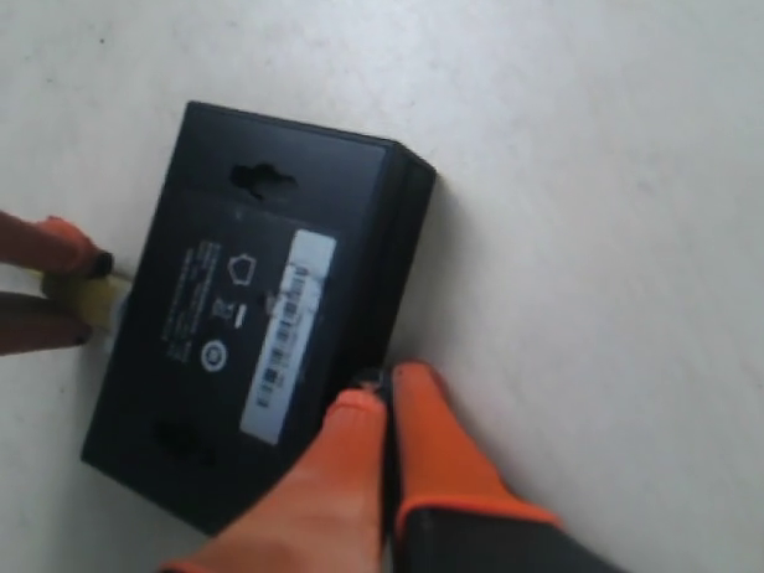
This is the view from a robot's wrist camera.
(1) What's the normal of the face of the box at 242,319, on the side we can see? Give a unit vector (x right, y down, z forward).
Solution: [-0.42, -0.05, -0.91]
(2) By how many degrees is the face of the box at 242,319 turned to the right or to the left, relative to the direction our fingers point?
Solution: 27° left
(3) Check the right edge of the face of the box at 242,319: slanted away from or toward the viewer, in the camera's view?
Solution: toward
